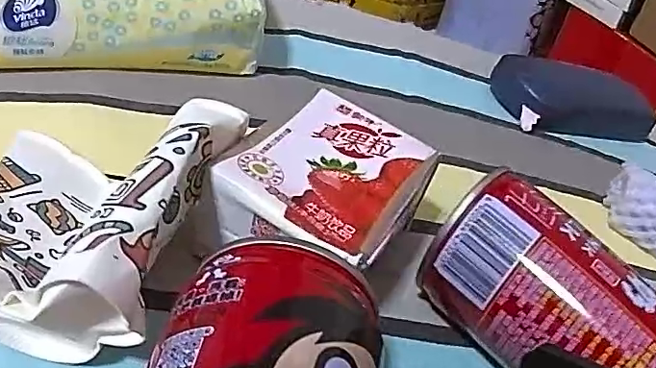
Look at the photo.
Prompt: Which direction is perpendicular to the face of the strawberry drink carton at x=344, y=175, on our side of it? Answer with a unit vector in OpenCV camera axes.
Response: (0.24, -0.72, -0.65)

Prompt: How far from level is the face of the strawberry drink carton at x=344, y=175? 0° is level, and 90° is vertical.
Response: 5 deg

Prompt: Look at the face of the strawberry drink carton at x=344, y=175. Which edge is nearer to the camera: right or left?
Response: left

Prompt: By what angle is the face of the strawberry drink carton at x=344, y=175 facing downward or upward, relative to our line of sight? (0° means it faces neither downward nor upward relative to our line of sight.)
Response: up by 49 deg

